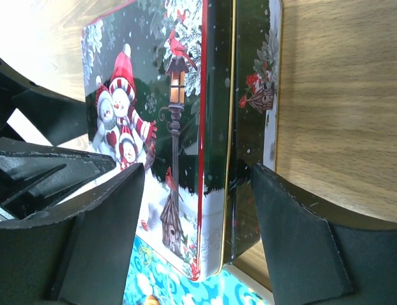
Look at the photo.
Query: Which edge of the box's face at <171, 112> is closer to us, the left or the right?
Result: the right edge
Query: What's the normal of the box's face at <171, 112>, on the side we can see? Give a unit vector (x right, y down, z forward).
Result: [-0.75, 0.15, -0.64]
